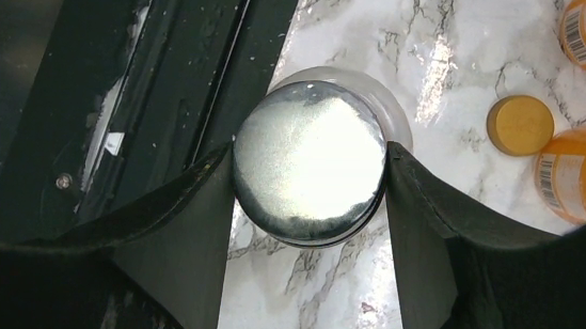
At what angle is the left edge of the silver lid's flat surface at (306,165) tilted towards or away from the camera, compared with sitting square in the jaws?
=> 3° away from the camera
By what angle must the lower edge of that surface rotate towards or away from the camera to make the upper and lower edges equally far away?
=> Turn it 8° away from the camera
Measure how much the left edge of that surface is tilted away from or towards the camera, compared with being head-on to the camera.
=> 6° away from the camera
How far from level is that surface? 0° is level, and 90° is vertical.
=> 11°
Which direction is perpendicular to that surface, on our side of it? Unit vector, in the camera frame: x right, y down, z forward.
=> [-0.14, -0.13, -0.98]
